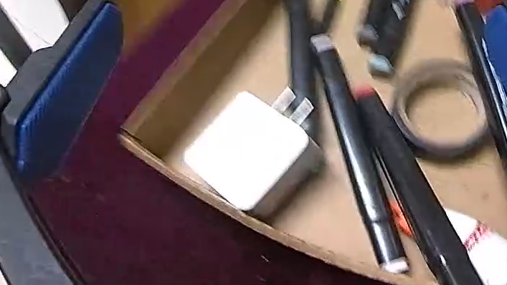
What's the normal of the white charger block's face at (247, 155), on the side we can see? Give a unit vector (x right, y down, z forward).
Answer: [-0.32, -0.36, -0.88]
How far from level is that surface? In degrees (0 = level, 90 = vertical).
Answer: 13°
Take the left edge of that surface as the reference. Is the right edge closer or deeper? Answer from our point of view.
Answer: Closer
